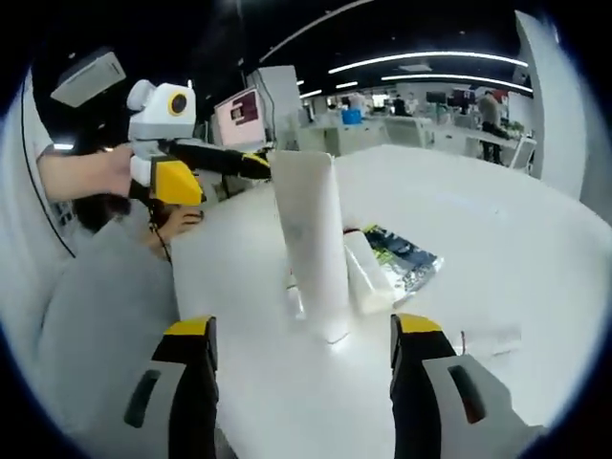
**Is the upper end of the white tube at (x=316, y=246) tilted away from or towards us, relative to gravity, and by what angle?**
3 degrees away

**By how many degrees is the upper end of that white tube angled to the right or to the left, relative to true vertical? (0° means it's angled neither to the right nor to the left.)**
1 degree right

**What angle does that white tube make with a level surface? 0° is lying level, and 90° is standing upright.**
87 degrees

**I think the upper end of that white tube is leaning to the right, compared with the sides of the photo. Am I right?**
no

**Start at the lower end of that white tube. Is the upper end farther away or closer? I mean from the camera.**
closer

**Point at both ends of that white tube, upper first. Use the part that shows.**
(x=298, y=147) and (x=331, y=344)

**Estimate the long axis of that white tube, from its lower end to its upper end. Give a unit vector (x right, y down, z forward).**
[-0.16, -0.87, -0.46]

